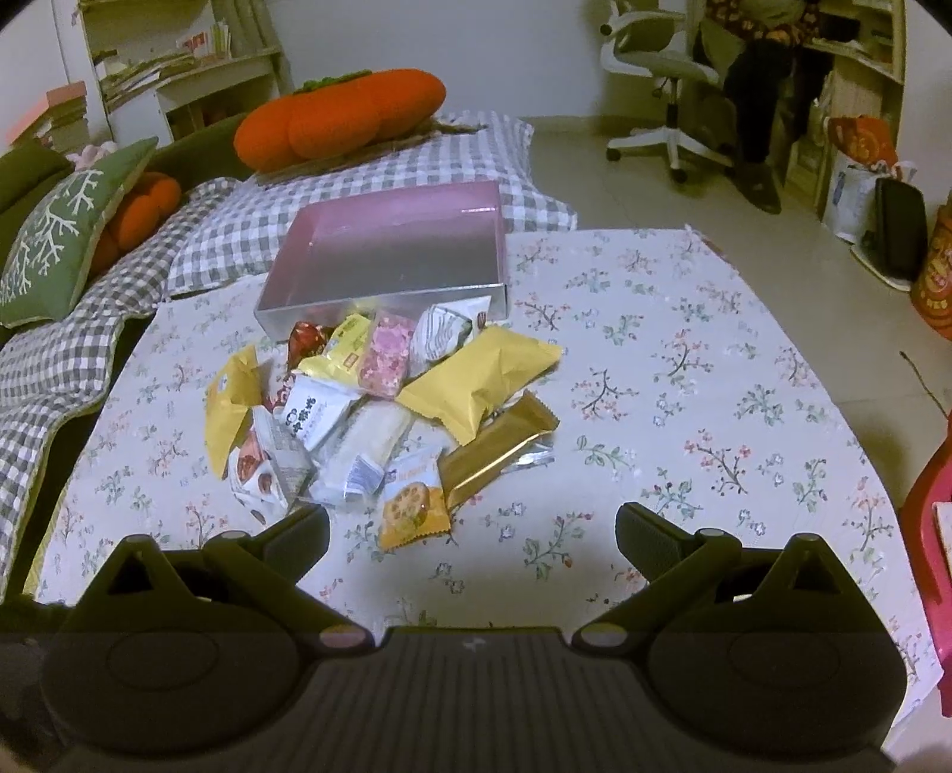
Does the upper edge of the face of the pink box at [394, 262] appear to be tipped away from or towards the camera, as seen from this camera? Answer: Away.
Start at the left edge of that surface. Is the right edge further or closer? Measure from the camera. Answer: Closer.
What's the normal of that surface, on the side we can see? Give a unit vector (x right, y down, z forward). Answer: x=-0.10, y=-0.59, z=-0.80
